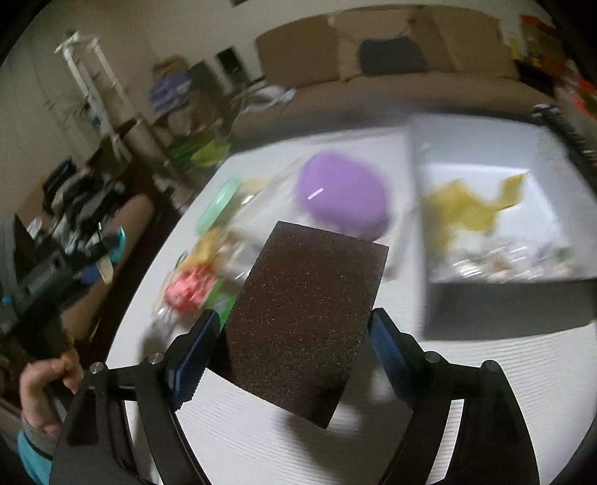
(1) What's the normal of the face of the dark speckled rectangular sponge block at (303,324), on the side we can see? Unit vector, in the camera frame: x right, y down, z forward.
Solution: [-0.12, -0.52, -0.85]
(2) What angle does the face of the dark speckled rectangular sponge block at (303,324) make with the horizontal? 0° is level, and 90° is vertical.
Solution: 16°
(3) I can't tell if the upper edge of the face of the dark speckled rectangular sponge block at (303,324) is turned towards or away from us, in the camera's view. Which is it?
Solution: away from us
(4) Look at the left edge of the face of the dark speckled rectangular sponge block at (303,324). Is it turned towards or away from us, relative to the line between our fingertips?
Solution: away from us
